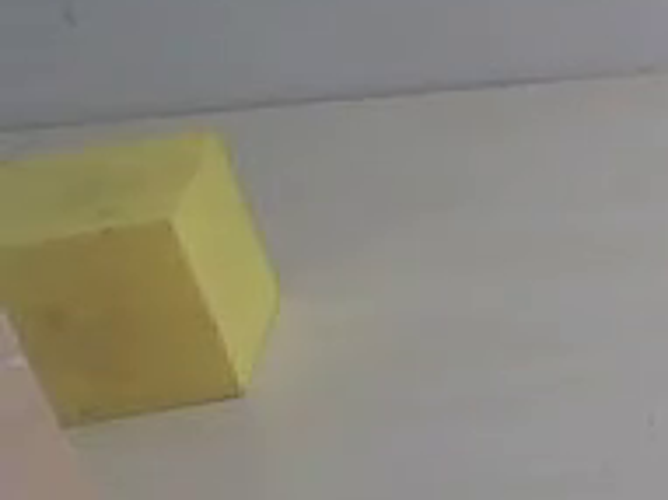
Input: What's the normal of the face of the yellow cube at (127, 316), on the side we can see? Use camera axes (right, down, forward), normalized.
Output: (-0.18, 0.47, -0.87)
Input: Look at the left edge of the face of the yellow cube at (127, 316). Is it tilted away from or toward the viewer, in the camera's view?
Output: away
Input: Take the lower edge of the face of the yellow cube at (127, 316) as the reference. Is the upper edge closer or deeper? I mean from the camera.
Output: closer
